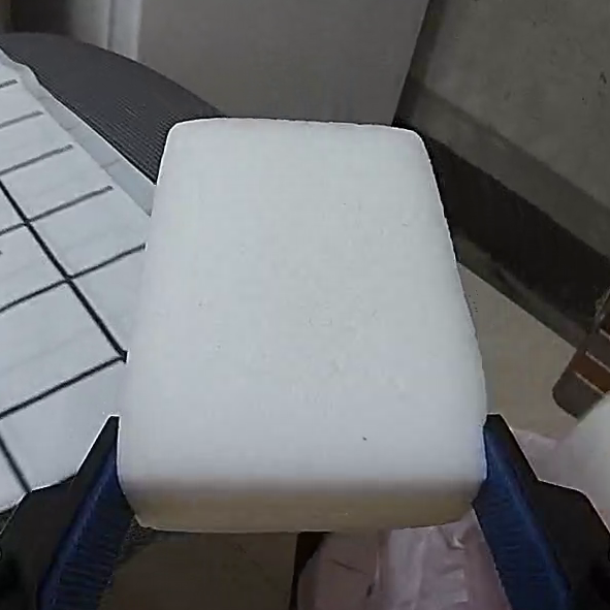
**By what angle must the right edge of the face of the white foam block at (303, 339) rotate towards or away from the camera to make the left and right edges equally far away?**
turn it towards the camera by 2 deg

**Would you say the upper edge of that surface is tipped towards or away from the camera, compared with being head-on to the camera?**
away

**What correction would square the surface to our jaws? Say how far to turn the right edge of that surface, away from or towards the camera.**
turn it towards the camera by 1 deg

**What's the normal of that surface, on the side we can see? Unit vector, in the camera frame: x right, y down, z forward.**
x=0.04, y=-0.61, z=-0.79

